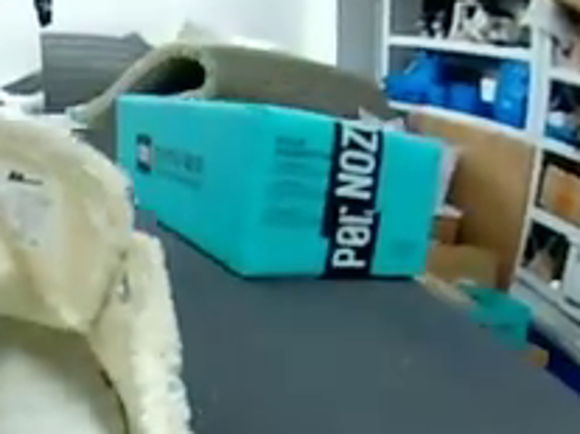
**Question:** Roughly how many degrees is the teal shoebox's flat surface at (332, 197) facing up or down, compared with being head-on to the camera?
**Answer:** Down by 16 degrees

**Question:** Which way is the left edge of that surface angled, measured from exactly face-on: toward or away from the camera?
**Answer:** Toward

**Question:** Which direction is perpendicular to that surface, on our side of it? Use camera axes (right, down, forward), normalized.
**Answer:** x=0.54, y=0.25, z=-0.81

